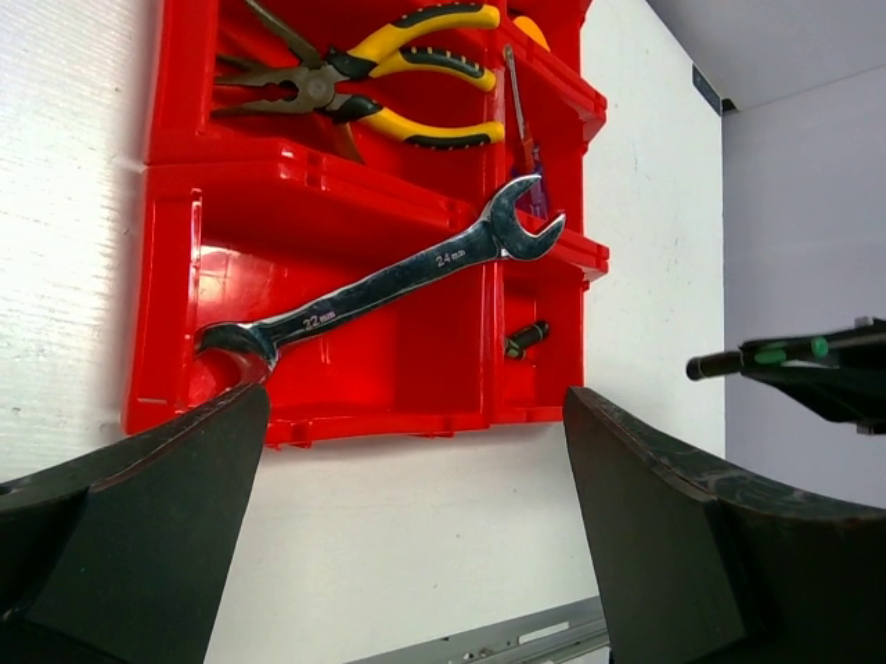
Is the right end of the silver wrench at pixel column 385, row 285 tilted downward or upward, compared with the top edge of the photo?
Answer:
upward
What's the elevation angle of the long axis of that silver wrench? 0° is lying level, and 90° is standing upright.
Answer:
28°
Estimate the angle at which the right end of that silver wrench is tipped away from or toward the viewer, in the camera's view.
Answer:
away from the viewer by 11°
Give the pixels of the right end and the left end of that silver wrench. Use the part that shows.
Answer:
column 560, row 204 and column 206, row 368
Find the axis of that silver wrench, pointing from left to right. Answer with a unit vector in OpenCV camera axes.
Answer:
(0.87, -0.43, 0.23)
